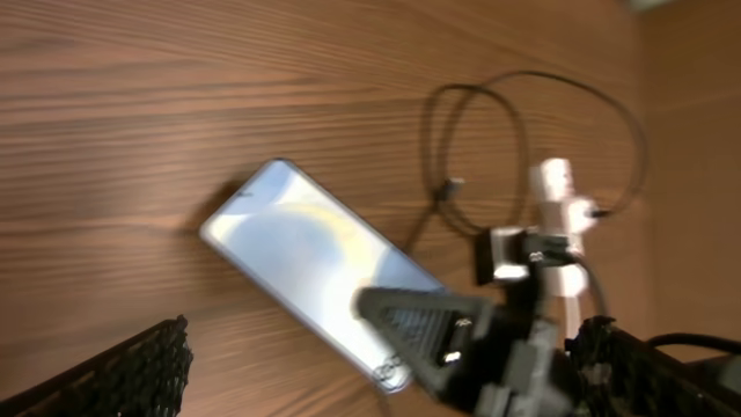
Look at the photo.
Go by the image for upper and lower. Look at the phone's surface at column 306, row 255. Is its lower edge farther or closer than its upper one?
Closer

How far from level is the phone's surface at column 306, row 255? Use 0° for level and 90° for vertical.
29°

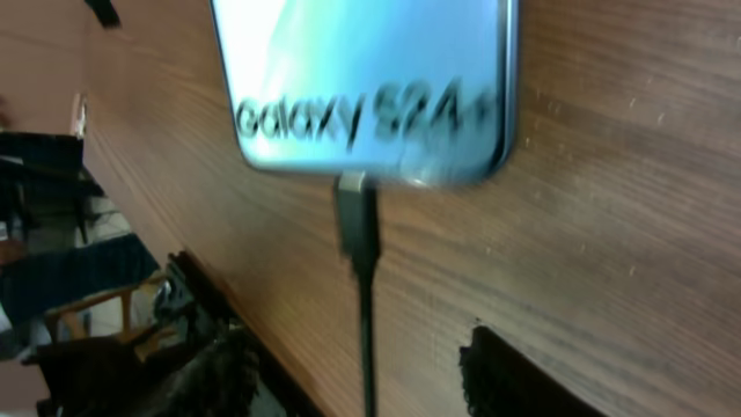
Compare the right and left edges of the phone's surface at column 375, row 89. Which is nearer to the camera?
Right

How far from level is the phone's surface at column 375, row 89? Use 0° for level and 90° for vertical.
16°

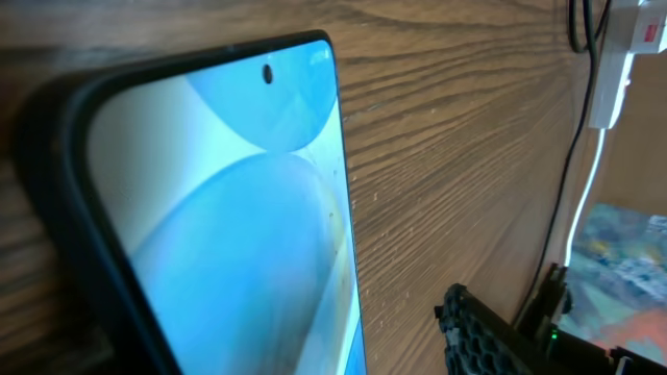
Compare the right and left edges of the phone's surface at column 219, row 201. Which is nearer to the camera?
Left

